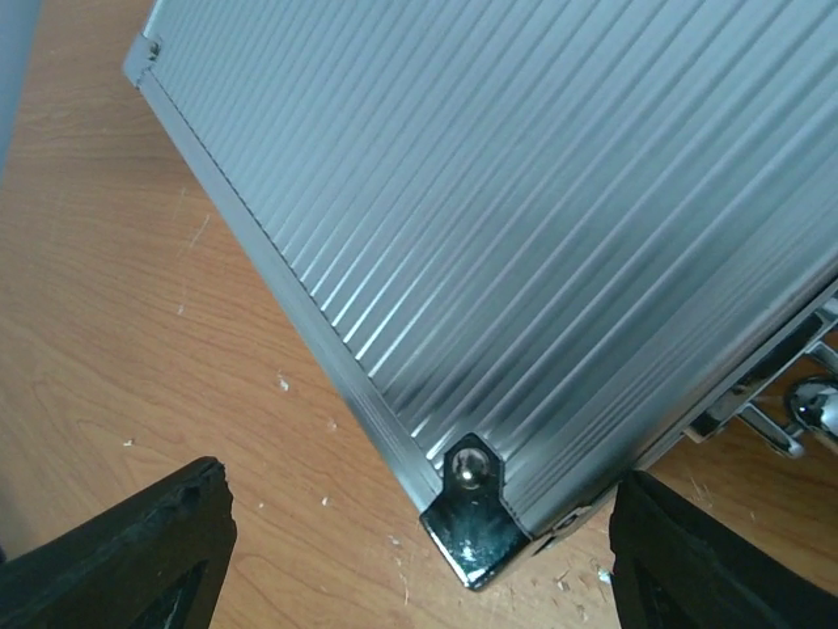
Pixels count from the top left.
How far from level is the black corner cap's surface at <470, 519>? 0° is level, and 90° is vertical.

14 degrees

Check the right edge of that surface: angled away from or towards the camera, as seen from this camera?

Towards

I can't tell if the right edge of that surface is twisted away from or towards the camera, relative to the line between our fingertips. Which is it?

Towards

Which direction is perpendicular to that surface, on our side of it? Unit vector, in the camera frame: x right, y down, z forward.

[-0.37, -0.10, -0.92]

